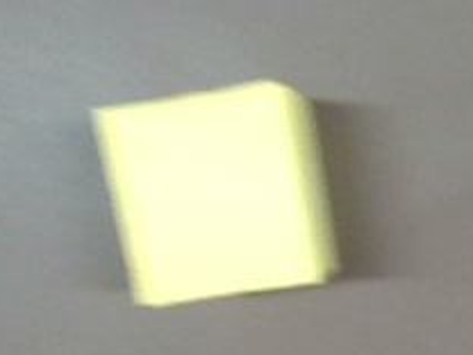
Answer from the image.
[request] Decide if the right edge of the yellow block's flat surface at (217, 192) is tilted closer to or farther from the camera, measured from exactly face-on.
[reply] Closer.
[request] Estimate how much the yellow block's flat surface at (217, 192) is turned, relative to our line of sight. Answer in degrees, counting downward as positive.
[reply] 0
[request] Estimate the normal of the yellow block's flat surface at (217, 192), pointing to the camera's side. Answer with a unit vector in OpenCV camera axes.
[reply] [-0.17, -0.01, -0.99]
